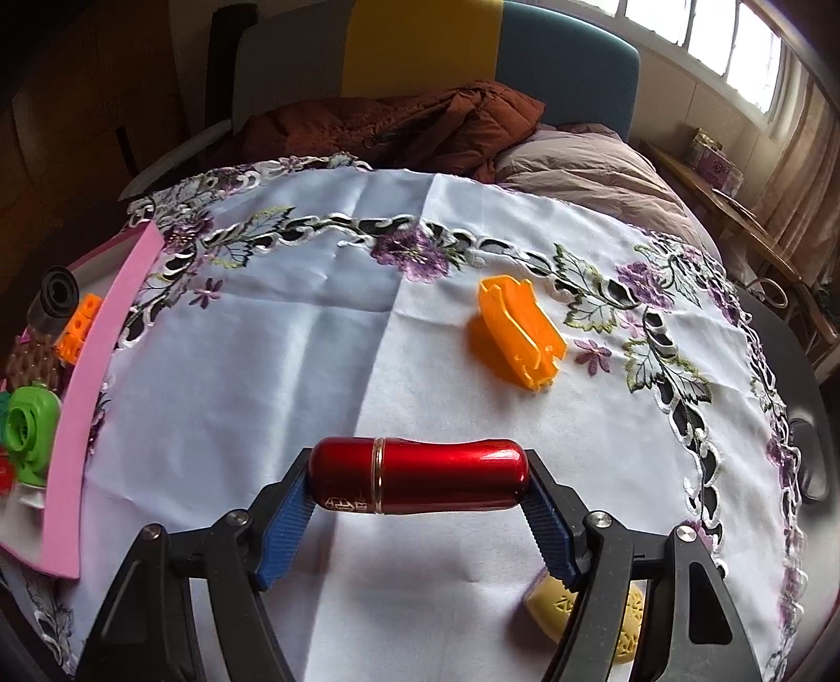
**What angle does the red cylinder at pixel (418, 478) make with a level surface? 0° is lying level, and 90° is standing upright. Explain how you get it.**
Ends: right (528, 476); left (308, 472)
Axis, left to right (right, down, forward): x=1.00, y=0.02, z=0.01
Up: x=0.08, y=-0.60, z=-0.79
Result: 3°

